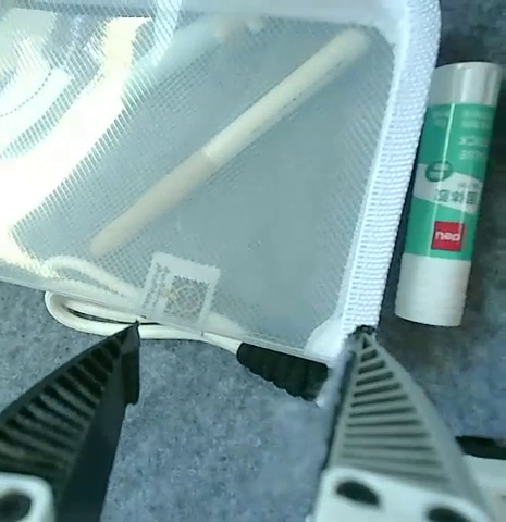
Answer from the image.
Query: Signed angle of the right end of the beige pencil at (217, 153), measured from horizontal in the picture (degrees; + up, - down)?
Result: 39
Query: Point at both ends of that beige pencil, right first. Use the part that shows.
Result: (366, 34) and (91, 253)
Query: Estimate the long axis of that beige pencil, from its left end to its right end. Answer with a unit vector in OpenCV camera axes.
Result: (0.80, -0.59, -0.08)
